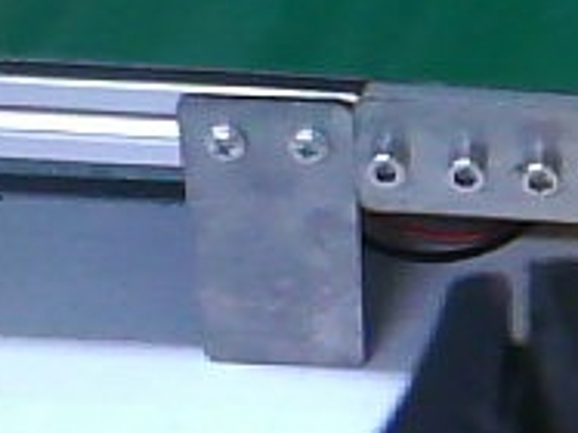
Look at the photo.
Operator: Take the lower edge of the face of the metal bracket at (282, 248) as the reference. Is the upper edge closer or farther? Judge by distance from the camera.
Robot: closer
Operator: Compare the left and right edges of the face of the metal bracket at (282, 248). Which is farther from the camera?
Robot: left
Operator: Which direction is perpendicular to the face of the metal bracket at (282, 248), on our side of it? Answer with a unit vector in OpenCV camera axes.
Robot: [-0.19, 0.66, -0.73]
